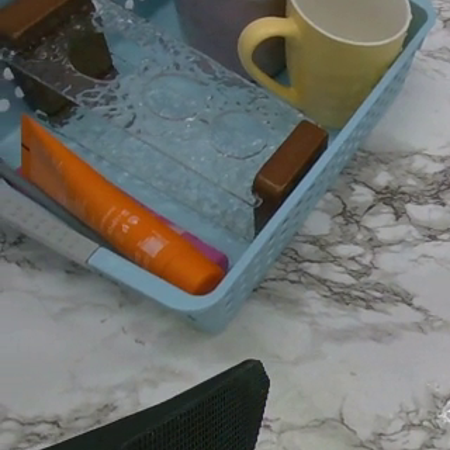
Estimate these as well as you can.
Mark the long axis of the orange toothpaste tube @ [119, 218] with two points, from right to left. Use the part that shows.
[211, 291] and [5, 130]
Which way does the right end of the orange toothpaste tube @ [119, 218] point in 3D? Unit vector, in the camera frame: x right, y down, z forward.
x=0.69, y=0.55, z=-0.48
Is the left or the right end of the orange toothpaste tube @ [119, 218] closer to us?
right
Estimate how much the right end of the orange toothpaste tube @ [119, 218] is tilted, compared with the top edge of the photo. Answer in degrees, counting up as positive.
-38
